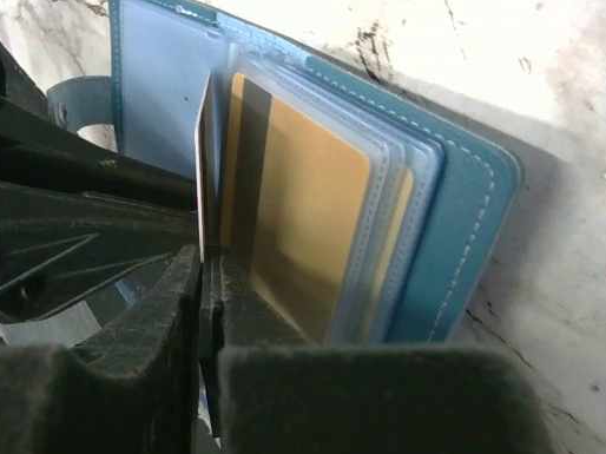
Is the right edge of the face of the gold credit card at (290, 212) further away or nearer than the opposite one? Nearer
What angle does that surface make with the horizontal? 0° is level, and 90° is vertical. 2 deg
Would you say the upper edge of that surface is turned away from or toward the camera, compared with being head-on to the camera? Toward
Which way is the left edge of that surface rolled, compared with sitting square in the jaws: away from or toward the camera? Away
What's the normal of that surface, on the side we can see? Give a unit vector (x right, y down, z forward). x=-0.71, y=0.31, z=-0.63
